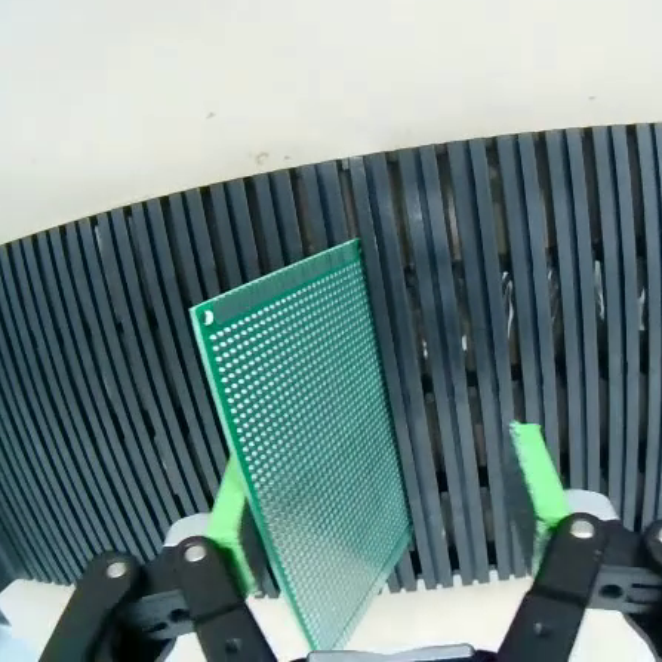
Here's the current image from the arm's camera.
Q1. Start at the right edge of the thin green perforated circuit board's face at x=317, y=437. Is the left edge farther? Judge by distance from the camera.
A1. No

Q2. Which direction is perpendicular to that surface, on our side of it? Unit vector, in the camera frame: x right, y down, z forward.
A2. x=0.84, y=-0.02, z=-0.54

